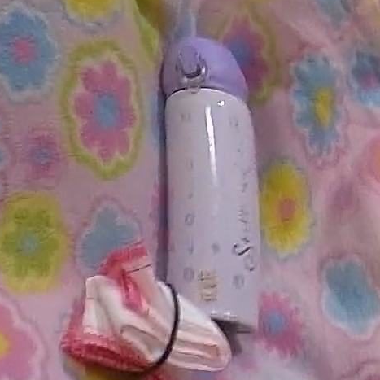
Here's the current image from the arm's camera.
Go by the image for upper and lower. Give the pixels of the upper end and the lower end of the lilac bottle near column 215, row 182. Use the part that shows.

column 195, row 37 and column 217, row 329

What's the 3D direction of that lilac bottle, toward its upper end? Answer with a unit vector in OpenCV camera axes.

(0.01, -0.93, 0.37)

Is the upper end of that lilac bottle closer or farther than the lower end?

Farther

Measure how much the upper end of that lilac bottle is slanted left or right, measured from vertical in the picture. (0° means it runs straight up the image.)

Left by 4°

